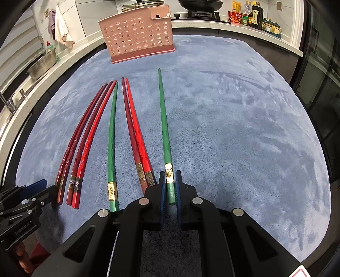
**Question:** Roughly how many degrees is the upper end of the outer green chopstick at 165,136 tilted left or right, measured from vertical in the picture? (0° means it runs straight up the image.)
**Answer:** Left by 6°.

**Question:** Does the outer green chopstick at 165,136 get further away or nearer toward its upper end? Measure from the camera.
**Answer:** Further away.

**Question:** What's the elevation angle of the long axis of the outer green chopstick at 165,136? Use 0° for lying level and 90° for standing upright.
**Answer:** 1°.

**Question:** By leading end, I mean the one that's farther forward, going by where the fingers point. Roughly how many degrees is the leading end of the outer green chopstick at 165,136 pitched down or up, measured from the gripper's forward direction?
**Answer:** Up by 42°.

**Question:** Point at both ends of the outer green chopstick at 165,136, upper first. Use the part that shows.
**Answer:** 159,68 and 172,204

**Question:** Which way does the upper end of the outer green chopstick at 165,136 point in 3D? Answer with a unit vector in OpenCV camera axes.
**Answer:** (-0.10, -0.81, 0.57)

